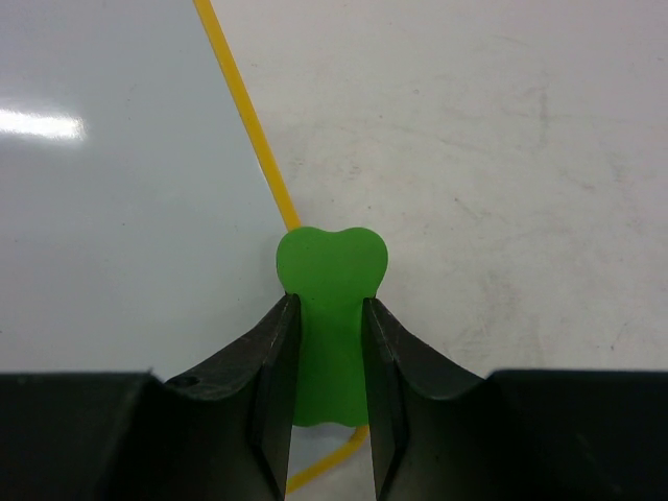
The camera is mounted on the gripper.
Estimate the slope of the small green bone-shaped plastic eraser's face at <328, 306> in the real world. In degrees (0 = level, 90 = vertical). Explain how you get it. Normal (right, down, forward): [0.13, 0.02, -0.99]
Up: [0.03, -0.46, -0.89]
Result: 29°
